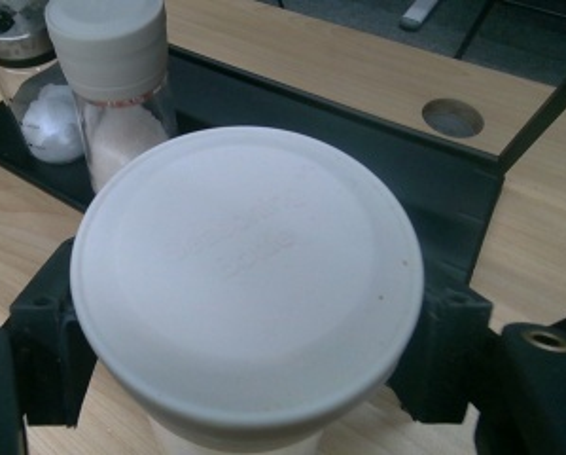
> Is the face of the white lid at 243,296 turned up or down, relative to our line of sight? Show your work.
Normal (right, down, forward): x=0.12, y=-0.55, z=-0.82
Result: up
